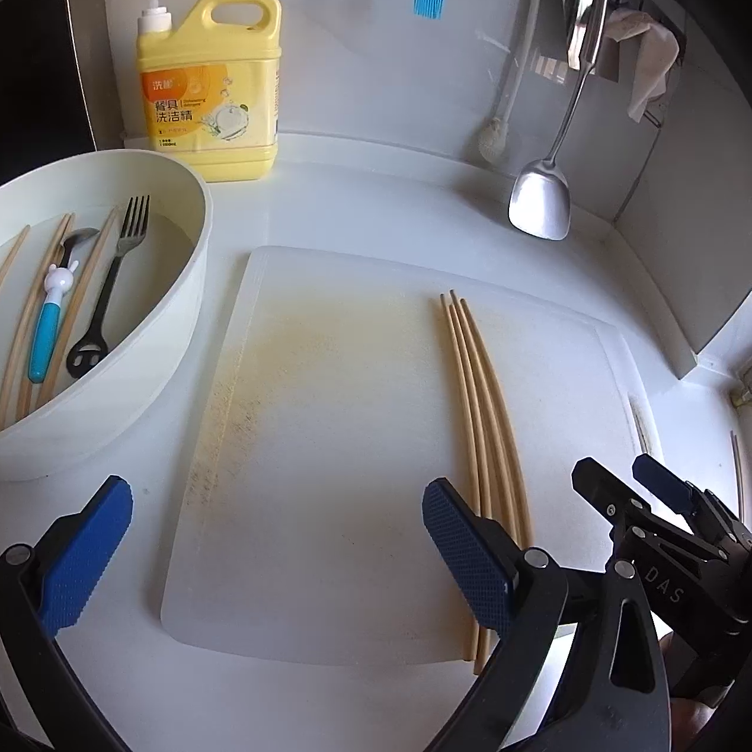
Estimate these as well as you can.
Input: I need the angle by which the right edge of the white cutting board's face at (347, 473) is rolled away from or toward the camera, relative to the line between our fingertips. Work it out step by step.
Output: Normal (right, down, forward): x=0.25, y=-0.53, z=-0.81
Line between the fingertips: x=0.96, y=0.01, z=0.28
Result: 0°
